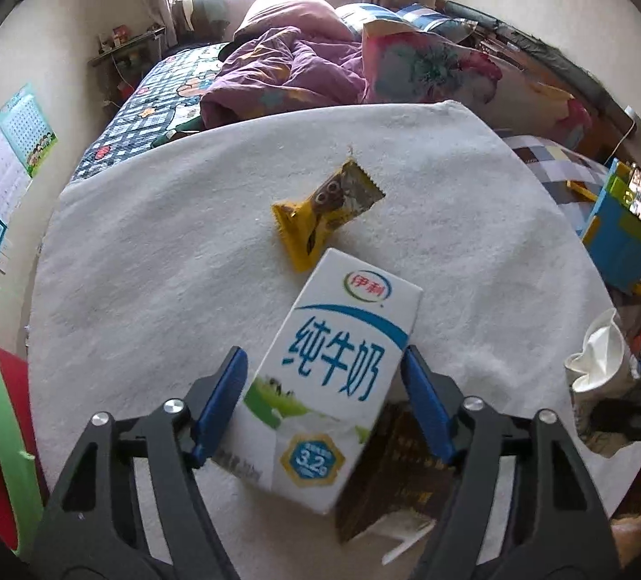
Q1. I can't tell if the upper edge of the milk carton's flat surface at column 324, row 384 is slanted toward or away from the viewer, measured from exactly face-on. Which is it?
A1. Away from the viewer.

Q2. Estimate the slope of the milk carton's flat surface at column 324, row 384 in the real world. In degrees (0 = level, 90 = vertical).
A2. 5 deg.

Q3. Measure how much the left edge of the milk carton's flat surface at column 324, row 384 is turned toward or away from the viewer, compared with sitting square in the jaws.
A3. 4 deg toward the viewer.

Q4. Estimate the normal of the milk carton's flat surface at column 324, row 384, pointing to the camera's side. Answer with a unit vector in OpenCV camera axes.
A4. (0.07, -0.48, -0.87)

